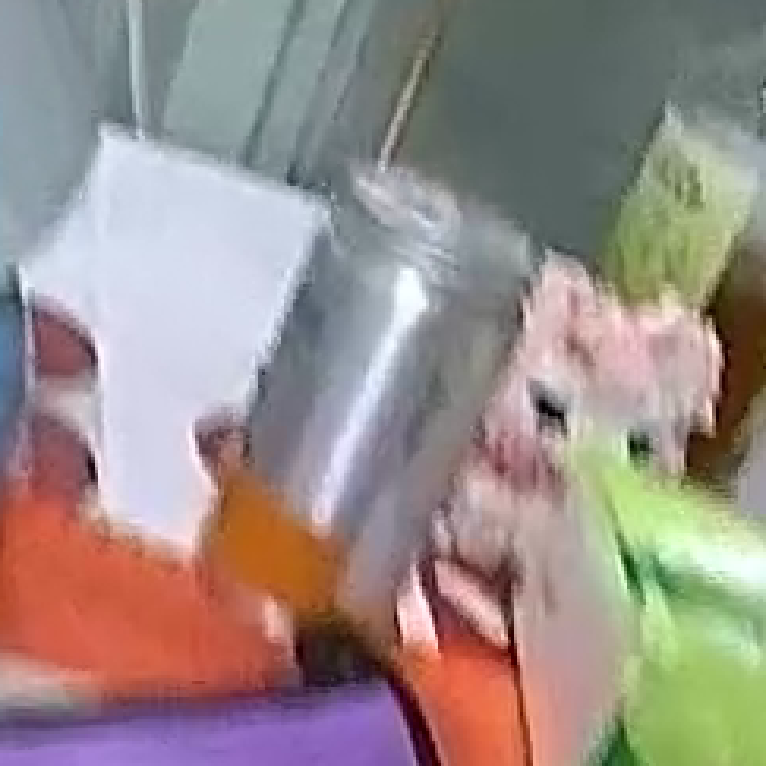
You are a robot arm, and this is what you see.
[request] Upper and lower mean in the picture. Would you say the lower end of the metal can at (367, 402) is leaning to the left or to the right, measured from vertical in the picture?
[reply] left
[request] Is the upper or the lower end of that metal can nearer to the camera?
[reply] upper
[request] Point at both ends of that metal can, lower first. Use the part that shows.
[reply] (284, 617) and (445, 187)
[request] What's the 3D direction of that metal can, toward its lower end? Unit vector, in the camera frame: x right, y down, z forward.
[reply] (-0.37, 0.89, 0.28)
